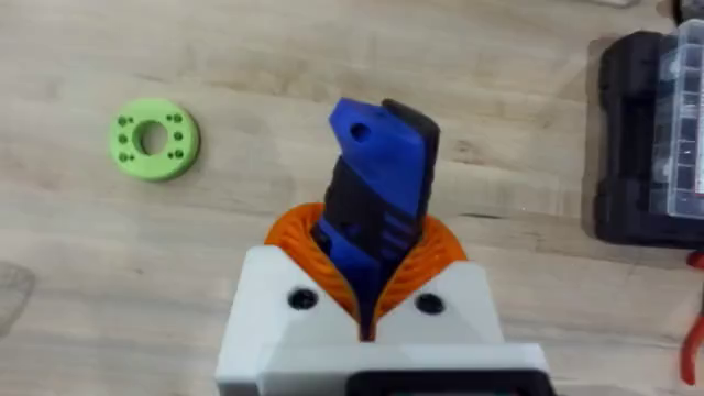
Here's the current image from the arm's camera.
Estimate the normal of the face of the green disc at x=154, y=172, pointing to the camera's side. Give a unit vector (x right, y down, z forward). (0.05, -0.03, -1.00)
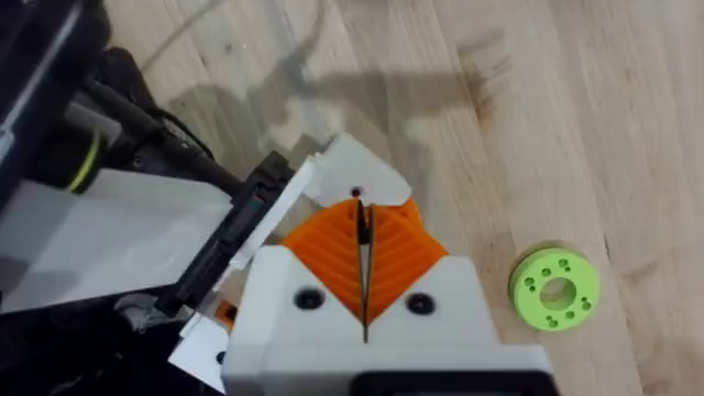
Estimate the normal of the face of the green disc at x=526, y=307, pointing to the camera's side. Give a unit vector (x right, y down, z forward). (0.01, 0.22, -0.97)
